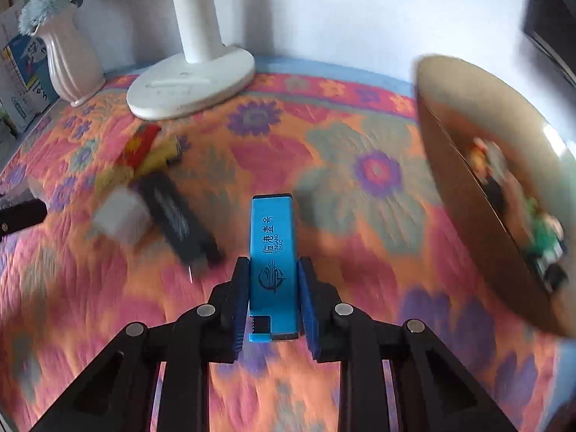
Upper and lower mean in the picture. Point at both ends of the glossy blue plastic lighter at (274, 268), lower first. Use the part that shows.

(277, 341) and (270, 194)

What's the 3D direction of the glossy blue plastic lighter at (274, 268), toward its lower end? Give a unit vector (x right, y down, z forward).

x=0.08, y=0.88, z=-0.47

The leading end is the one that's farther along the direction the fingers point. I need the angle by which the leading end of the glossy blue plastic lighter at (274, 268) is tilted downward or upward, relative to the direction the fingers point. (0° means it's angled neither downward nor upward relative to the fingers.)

Upward by 44 deg.

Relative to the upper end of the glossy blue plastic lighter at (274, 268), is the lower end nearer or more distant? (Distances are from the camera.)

Nearer.

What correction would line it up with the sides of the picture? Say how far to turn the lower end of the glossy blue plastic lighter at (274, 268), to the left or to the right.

Turn it to the left by 3 deg.

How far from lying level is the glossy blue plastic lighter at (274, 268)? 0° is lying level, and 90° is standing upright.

1 deg.

